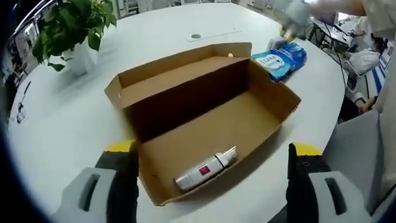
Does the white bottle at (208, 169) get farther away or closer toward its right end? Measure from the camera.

Farther away.

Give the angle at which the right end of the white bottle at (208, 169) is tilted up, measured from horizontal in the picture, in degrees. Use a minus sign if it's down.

31

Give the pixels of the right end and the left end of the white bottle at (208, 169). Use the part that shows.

(237, 149) and (177, 186)

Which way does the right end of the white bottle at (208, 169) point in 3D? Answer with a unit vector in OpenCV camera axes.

(0.85, -0.42, 0.32)

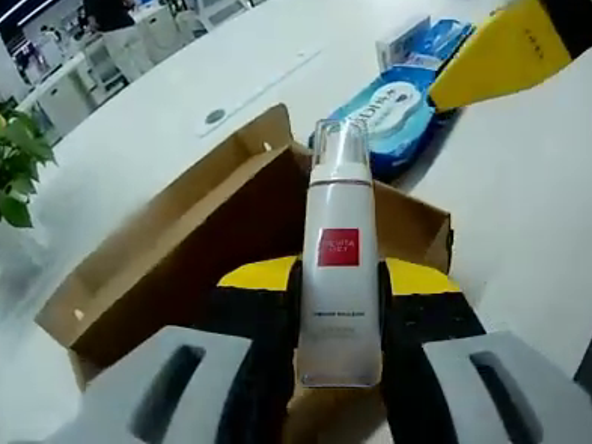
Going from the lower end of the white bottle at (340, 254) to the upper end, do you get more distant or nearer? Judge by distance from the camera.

More distant.

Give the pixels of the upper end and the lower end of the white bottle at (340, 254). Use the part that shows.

(340, 119) and (340, 387)

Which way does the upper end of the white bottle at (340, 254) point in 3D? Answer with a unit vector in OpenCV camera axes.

(0.07, -0.93, 0.35)

